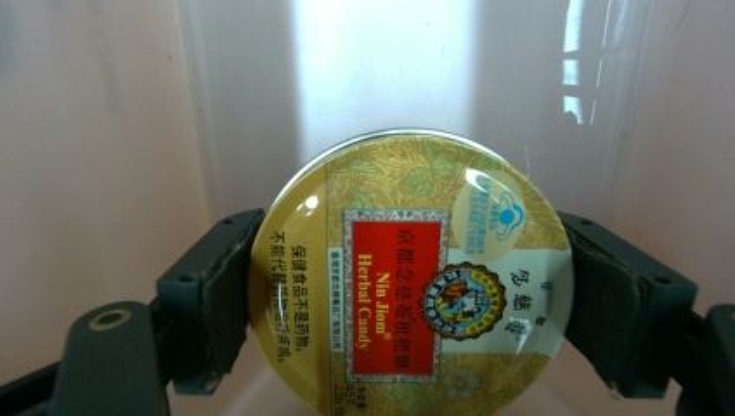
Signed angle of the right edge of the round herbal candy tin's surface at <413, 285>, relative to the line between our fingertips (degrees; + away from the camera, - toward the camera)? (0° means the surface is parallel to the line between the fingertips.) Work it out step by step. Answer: Normal (right, down, forward): [0.01, 0.17, -0.98]
Line between the fingertips: [1.00, 0.01, 0.01]
Result: 0
